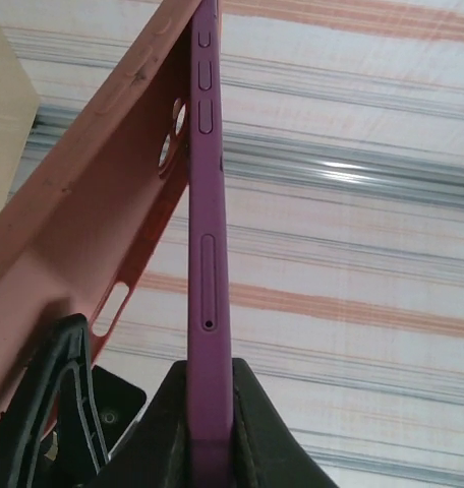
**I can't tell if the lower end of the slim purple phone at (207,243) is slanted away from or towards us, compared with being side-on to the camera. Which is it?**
Towards us.

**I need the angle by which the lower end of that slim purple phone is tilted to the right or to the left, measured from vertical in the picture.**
To the right by 1°.

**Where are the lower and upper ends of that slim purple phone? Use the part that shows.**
(211,487) and (203,0)

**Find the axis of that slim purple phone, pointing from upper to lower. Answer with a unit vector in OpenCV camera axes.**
x=0.04, y=0.91, z=-0.42

